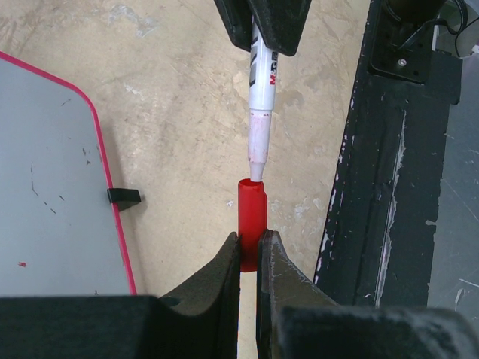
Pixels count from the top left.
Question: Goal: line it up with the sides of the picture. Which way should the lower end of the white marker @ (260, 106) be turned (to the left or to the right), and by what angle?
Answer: Turn it right by 3°.

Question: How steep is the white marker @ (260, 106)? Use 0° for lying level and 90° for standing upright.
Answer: 35°.

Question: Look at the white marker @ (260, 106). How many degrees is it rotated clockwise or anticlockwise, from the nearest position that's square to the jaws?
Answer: Clockwise by 3°.

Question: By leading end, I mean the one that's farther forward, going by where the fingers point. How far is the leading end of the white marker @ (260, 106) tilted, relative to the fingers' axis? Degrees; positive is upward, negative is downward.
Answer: 62

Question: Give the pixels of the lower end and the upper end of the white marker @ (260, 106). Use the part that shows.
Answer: (256, 181) and (265, 23)

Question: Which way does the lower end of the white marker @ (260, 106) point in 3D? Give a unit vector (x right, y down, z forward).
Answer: [-0.03, 0.94, 0.33]

